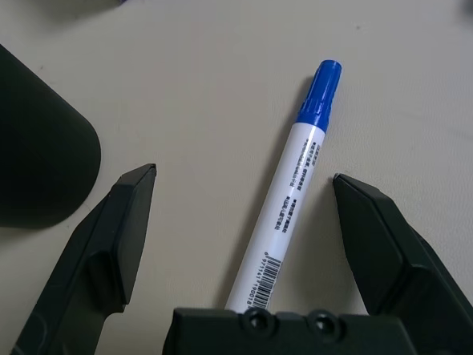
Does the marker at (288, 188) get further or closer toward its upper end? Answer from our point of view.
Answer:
further
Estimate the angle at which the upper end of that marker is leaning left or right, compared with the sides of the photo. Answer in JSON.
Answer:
{"direction": "right", "degrees": 19}
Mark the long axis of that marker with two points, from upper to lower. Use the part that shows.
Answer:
(332, 60) and (243, 316)
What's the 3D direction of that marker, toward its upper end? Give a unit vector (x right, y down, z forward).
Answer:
x=0.36, y=-0.91, z=0.22
